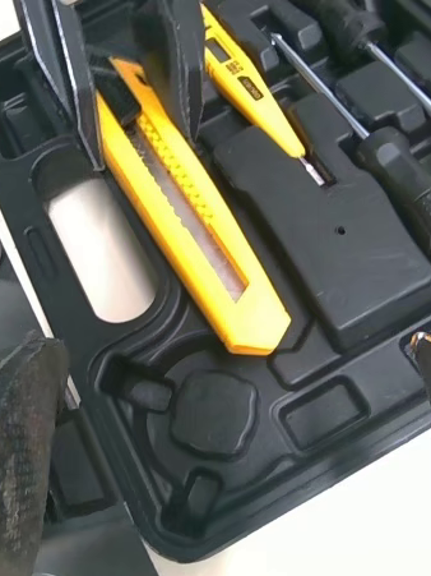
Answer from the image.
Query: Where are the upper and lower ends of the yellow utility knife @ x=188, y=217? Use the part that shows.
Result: x=99, y=68 and x=268, y=353
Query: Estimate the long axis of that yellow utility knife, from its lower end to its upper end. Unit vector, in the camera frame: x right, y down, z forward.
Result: x=-0.46, y=-0.80, z=0.38
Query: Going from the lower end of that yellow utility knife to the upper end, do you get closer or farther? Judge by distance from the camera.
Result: Farther
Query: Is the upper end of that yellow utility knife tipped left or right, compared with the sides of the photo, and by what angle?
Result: 31 degrees left
